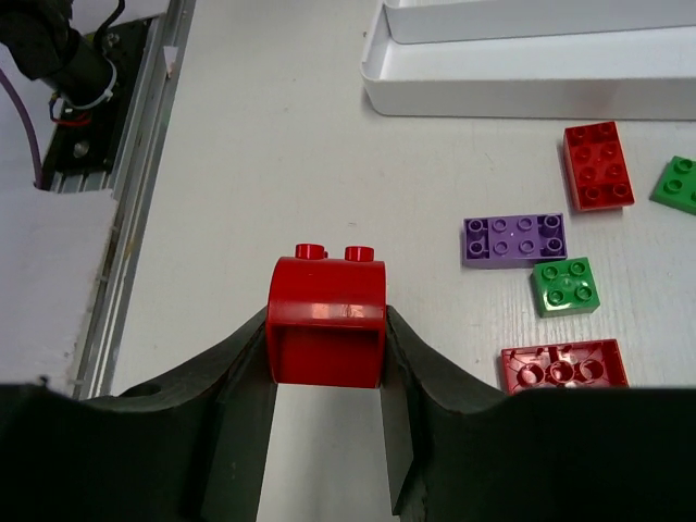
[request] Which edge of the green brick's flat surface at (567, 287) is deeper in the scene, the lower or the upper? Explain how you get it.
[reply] Normal (right, down, forward): (-0.28, -0.36, -0.89)
Result: upper
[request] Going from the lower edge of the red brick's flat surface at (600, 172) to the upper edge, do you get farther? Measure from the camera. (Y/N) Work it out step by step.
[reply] Normal (right, down, forward): (-0.32, -0.35, -0.88)
Result: Y
